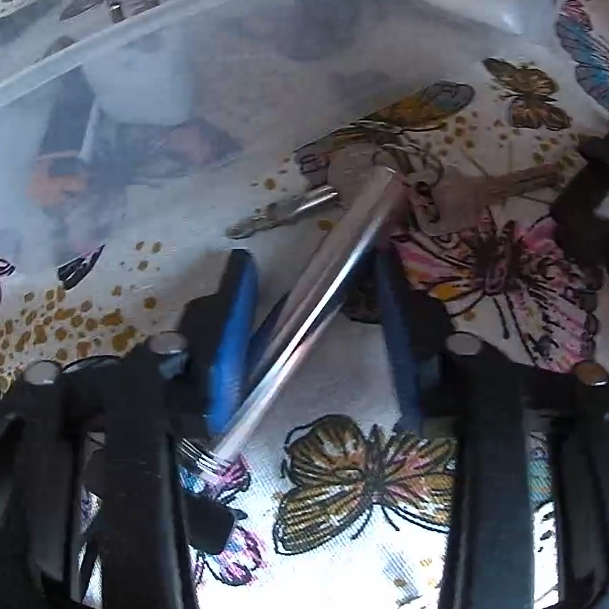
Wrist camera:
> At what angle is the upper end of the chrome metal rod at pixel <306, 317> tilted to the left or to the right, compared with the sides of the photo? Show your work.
Ends: upper <389, 167>; lower <217, 460>
Result: 30° right
